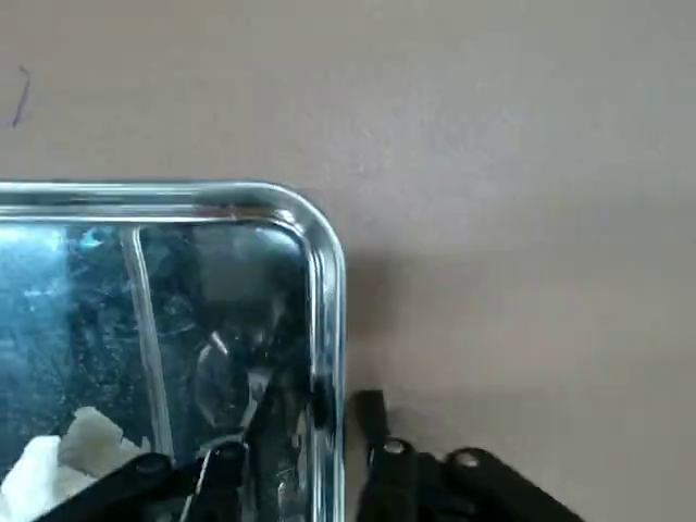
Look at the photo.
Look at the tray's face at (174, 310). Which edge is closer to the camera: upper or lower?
upper
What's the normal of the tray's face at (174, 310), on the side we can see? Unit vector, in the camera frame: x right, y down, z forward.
[-0.01, 0.09, -1.00]
